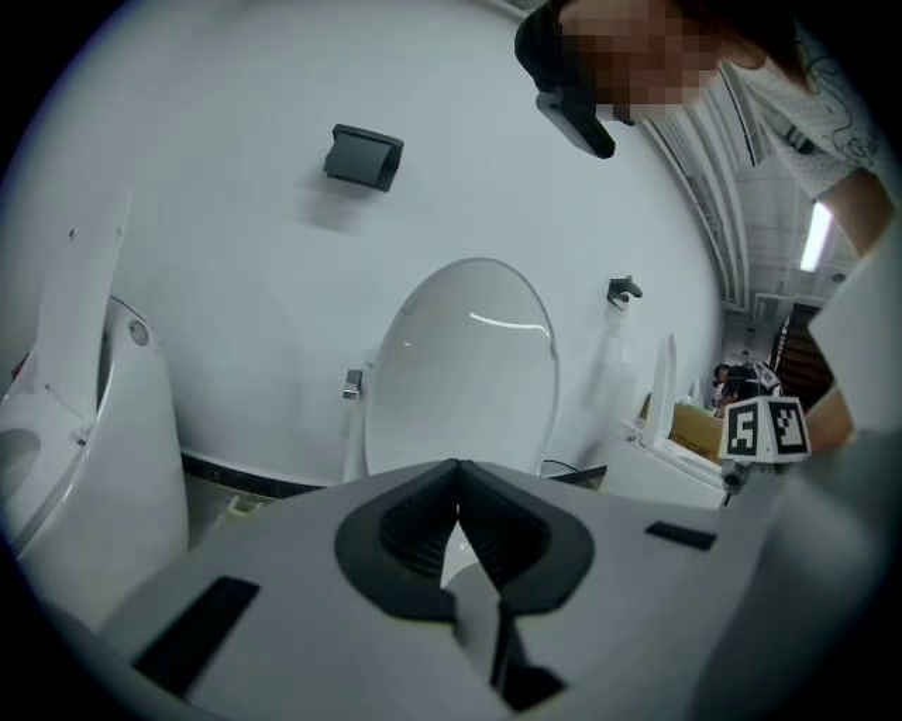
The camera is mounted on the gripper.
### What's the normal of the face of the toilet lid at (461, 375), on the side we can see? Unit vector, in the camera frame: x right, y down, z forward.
[0.36, 0.04, -0.93]

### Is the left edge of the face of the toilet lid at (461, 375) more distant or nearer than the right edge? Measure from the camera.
Nearer.

